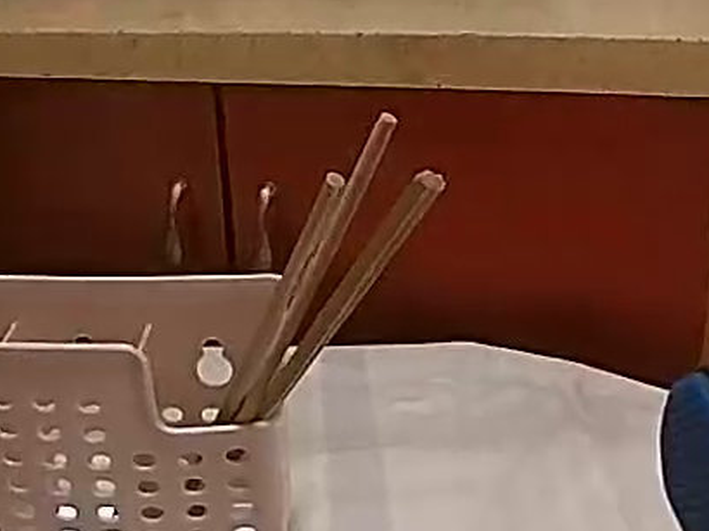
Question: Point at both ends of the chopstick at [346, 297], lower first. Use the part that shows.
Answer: [254, 421] and [437, 172]

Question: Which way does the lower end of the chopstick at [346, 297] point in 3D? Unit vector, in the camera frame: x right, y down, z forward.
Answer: [-0.48, 0.67, 0.57]

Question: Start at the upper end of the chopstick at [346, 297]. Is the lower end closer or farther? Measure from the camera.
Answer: farther

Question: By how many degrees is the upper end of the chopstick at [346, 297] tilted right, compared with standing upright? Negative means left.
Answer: 31

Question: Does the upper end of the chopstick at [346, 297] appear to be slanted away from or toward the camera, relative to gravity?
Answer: toward

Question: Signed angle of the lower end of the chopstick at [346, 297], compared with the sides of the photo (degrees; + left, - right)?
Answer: 36

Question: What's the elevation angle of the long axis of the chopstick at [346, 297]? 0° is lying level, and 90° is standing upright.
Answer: 56°

